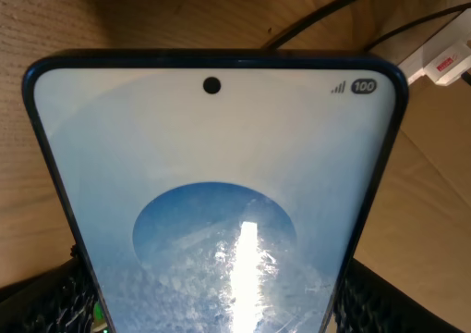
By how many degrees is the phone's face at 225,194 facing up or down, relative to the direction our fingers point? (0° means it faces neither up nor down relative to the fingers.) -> 3 degrees down
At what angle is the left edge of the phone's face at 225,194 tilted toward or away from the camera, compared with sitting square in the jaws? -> 1 degree away
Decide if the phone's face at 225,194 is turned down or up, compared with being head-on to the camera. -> Down
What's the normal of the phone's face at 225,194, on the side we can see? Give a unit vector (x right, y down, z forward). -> [0.03, 0.49, -0.87]
